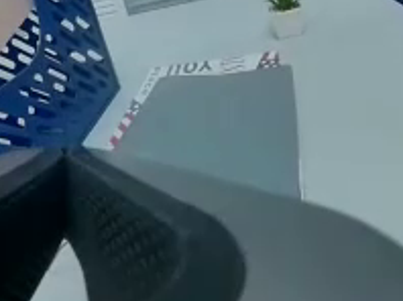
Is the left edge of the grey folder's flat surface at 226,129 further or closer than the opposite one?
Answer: Further
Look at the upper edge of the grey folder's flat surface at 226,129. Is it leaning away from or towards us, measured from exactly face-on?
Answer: Away from us
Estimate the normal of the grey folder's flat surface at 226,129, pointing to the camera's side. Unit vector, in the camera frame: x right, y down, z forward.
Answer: (-0.16, -0.74, -0.65)
